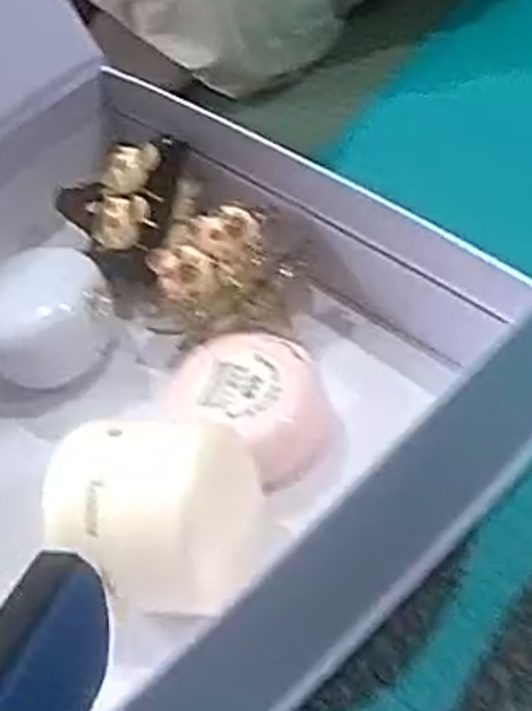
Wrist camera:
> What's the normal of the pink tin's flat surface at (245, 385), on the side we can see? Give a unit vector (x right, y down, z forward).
(-0.21, -0.66, -0.72)
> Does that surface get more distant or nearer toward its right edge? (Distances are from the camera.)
nearer
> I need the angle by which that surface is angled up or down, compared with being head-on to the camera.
41° up
